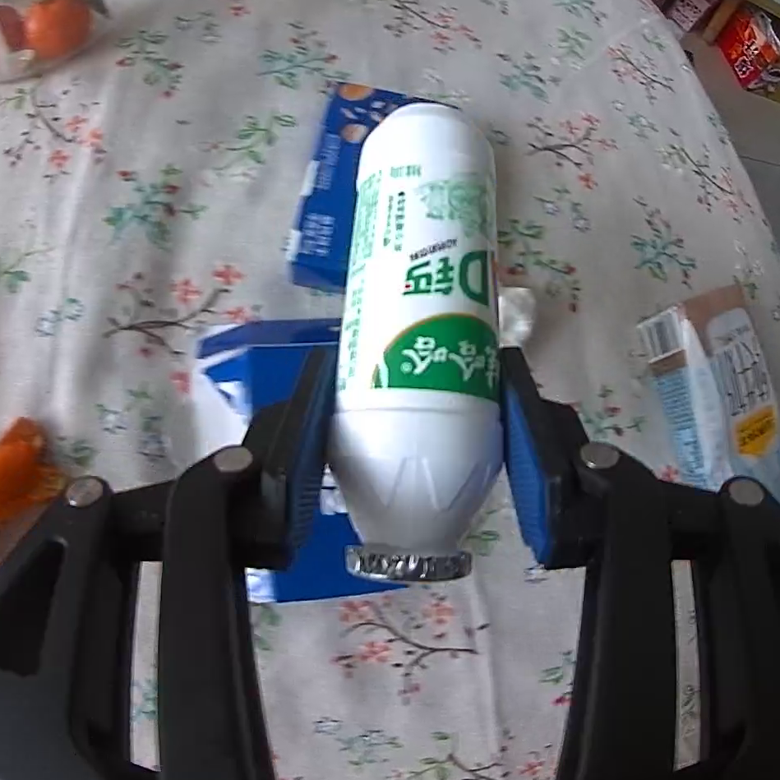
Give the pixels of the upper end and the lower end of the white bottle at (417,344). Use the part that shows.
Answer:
(424,104) and (409,580)
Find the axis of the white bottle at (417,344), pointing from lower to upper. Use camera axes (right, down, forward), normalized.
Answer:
[0.04, -0.99, 0.13]
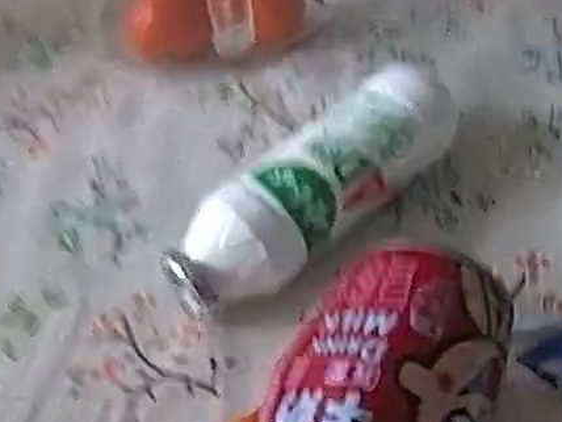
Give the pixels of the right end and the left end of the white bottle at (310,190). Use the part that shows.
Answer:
(442,85) and (182,300)
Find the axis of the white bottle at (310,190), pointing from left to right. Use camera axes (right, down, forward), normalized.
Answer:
[0.72, -0.61, 0.32]
